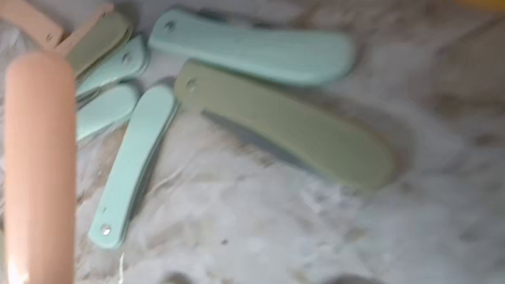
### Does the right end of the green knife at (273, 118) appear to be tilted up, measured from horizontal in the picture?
no

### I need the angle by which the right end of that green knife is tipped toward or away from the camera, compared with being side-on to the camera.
19° toward

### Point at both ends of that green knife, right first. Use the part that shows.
(395, 173) and (178, 74)

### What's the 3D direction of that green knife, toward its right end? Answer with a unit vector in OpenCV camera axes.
(0.82, 0.47, -0.32)

